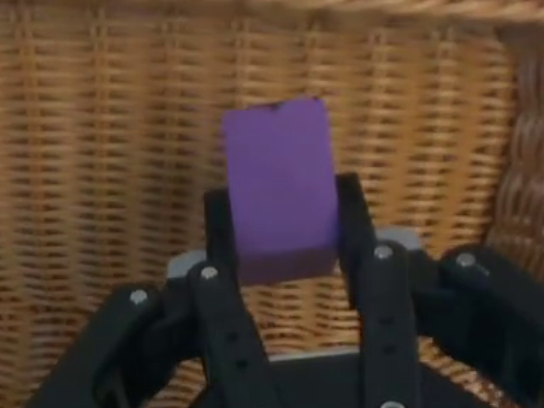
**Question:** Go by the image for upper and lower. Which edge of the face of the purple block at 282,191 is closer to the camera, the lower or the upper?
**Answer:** Lower

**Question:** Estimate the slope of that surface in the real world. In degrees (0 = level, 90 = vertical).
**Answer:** 39 degrees

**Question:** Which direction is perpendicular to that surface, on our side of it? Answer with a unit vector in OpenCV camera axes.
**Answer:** x=-0.02, y=-0.20, z=-0.98

